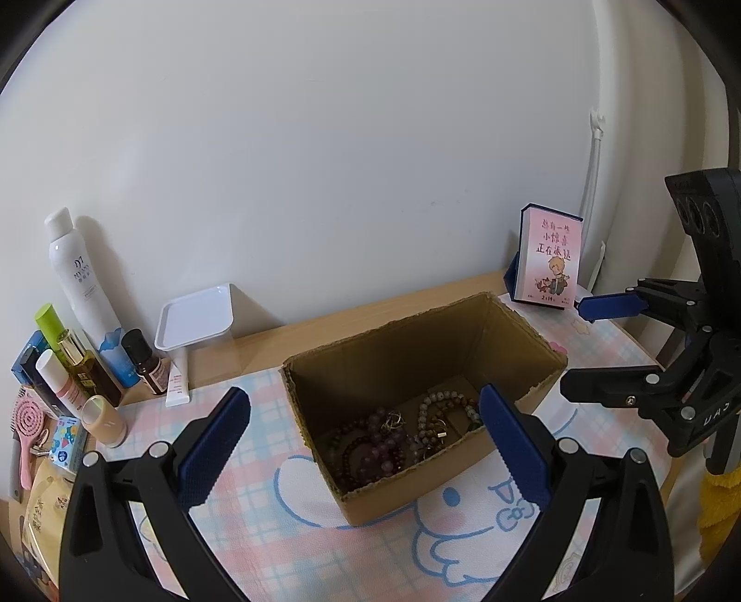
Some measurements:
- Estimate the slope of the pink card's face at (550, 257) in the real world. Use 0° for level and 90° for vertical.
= 63 degrees
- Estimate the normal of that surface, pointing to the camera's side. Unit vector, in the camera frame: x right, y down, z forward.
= x=-0.16, y=0.13, z=-0.98
